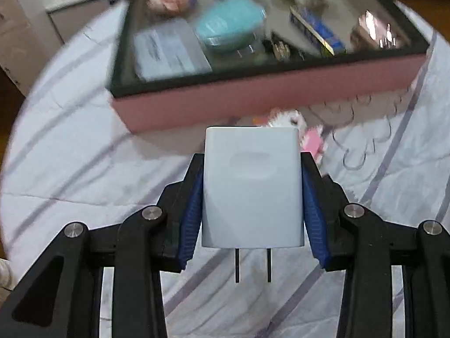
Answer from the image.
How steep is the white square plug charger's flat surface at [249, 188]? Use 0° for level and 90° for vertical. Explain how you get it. Normal (right, down, forward): [-0.12, -0.17, -0.98]
Up: [-0.08, -0.37, -0.92]
Result: 12 degrees
